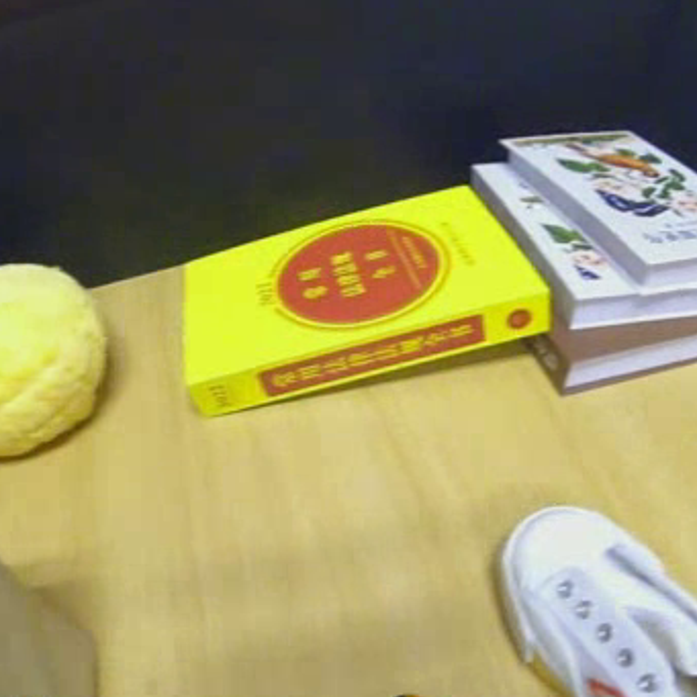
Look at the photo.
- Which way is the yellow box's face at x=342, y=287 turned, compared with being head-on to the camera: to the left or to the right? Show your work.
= Normal (right, down, forward): x=-0.22, y=-0.70, z=-0.68
Result: Left.
